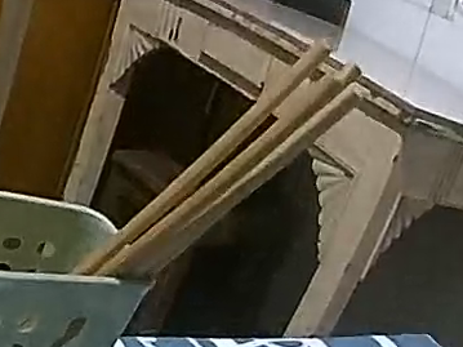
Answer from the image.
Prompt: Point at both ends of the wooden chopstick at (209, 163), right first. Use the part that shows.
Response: (328, 42) and (80, 276)

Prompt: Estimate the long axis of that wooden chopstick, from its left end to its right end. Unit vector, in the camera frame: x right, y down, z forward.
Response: (0.74, -0.62, -0.26)

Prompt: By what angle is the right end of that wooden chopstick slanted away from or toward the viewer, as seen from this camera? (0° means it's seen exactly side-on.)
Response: 17 degrees toward the viewer.

